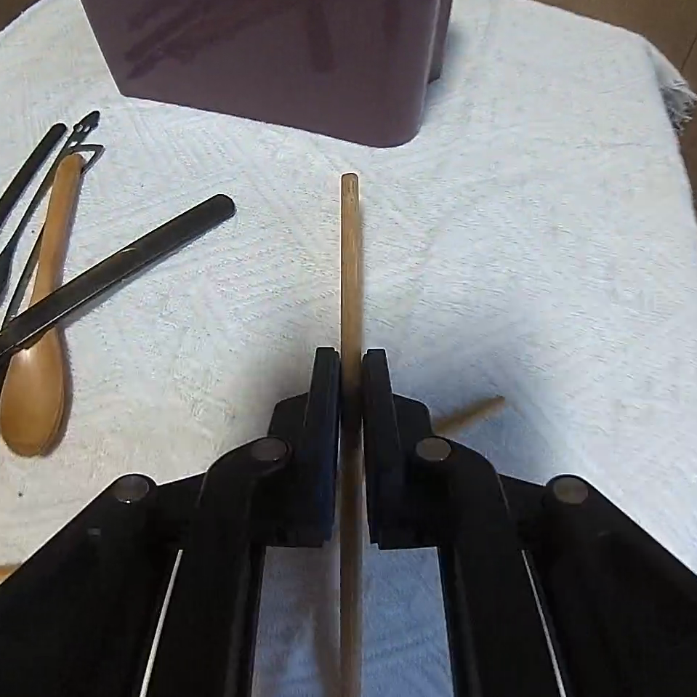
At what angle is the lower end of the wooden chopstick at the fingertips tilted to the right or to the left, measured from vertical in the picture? 0°
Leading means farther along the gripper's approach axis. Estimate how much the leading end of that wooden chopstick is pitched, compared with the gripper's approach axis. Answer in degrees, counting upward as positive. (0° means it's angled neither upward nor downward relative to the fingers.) 42
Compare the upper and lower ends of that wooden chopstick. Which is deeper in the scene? Upper
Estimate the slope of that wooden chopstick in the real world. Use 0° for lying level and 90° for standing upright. 0°
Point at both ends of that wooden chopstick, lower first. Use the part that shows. 350,696 and 352,172
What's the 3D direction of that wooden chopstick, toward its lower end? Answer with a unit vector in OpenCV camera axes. (-0.01, 0.94, -0.35)
